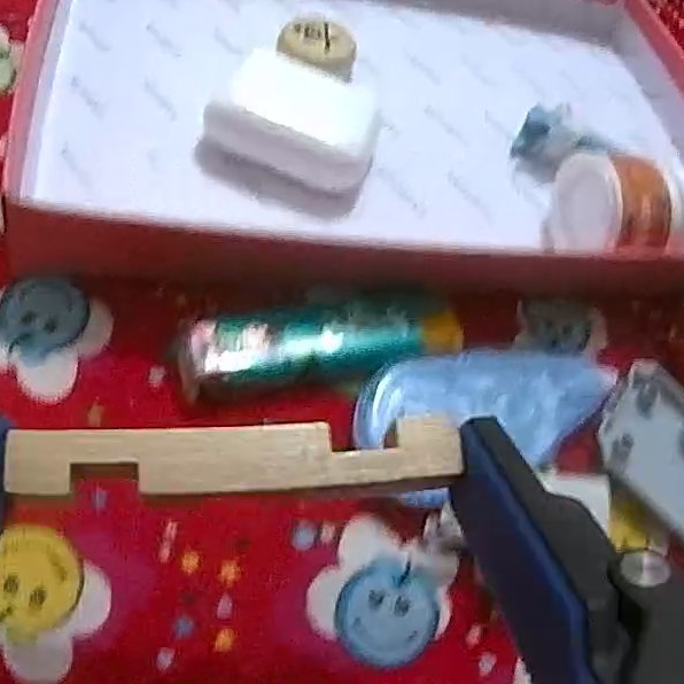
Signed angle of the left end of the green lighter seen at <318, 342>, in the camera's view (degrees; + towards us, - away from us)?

21

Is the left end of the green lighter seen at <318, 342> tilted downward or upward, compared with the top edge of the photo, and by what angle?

10 deg downward

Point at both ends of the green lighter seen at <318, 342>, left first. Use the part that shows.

<177, 367> and <458, 315>

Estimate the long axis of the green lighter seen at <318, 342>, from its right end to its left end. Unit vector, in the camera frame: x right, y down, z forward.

x=-0.91, y=0.17, z=-0.37

